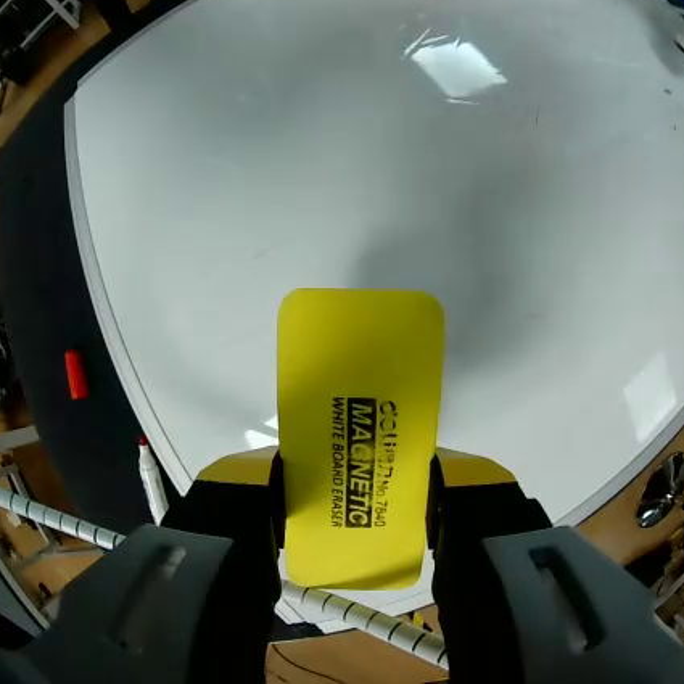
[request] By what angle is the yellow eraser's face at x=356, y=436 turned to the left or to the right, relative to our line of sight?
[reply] 3 degrees right
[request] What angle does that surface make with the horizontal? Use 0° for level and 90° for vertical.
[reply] 6 degrees
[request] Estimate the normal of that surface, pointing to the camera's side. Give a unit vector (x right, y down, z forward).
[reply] x=0.00, y=0.04, z=-1.00
